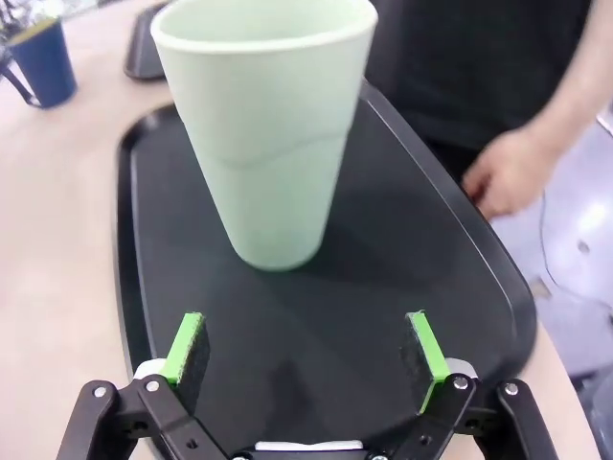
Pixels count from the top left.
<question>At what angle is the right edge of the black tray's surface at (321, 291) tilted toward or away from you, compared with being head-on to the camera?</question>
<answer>3° away from me</answer>
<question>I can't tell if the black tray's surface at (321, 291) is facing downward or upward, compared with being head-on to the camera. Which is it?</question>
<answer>Upward</answer>
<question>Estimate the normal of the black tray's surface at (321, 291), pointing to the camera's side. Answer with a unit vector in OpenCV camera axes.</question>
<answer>[0.02, -0.56, -0.83]</answer>
